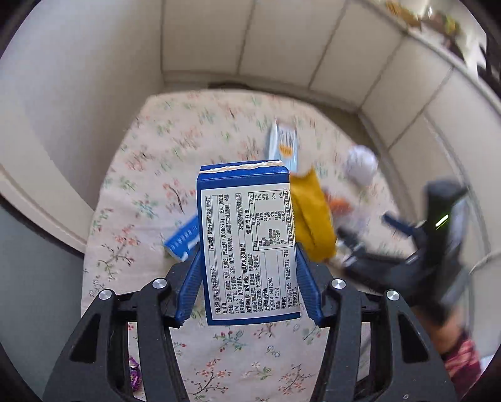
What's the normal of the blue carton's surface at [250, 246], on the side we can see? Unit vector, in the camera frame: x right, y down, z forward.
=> (0.01, -0.16, -0.99)
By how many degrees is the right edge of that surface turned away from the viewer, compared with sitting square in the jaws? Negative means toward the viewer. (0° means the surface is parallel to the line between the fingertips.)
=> 0
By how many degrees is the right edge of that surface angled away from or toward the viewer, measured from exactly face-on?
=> 1° away from the viewer
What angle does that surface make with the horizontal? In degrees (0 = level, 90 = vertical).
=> 22°
